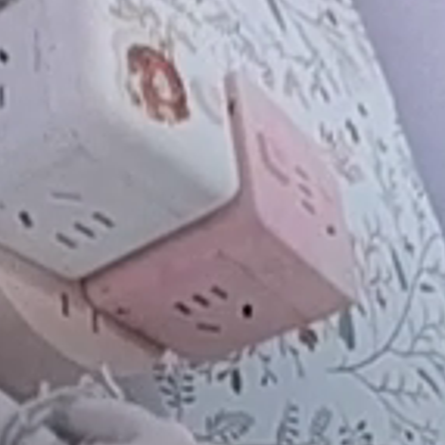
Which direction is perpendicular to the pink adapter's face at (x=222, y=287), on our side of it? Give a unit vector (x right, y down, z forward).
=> (0.06, 0.77, -0.64)
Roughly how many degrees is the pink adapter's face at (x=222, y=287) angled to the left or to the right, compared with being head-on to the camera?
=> right by 5 degrees
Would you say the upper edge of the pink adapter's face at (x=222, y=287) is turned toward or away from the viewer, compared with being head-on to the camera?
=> toward
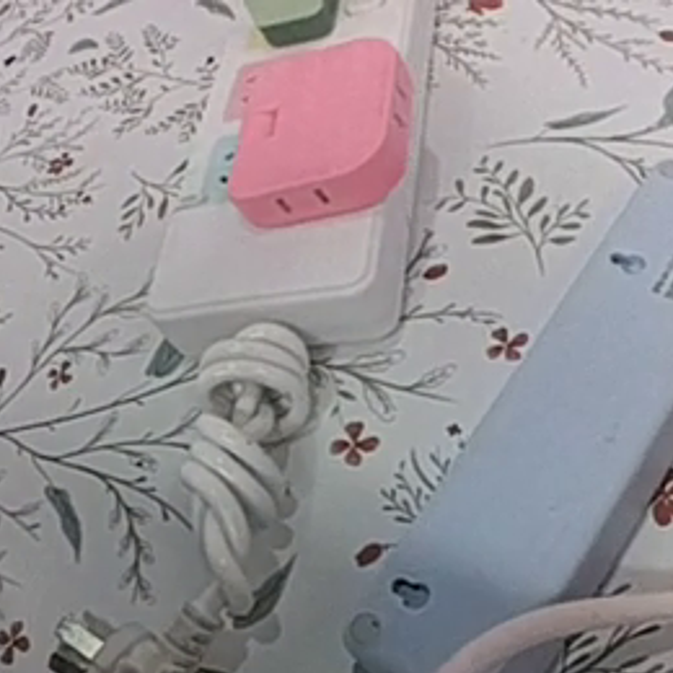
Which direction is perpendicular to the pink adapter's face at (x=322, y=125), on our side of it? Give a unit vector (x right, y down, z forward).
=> (-0.46, -0.49, -0.74)
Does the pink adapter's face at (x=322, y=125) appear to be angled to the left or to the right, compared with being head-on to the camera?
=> left
